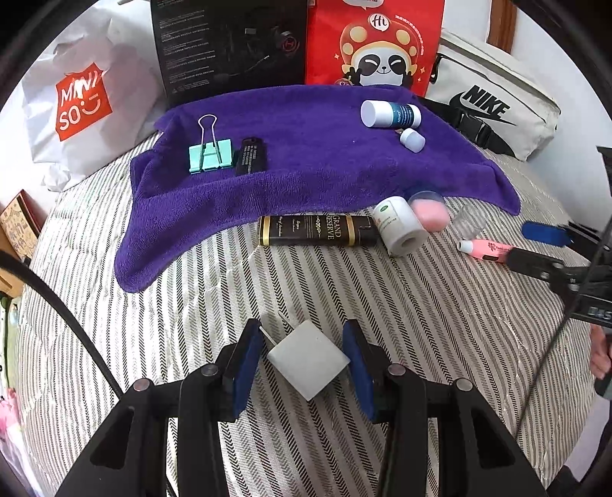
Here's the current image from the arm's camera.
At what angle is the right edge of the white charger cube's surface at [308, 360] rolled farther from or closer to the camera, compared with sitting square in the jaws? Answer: 1° farther from the camera
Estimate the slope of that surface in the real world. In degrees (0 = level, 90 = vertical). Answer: 3°
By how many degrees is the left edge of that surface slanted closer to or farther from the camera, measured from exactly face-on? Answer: 3° closer to the camera
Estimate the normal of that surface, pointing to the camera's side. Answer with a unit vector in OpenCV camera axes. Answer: x=0.05, y=-0.53, z=-0.84
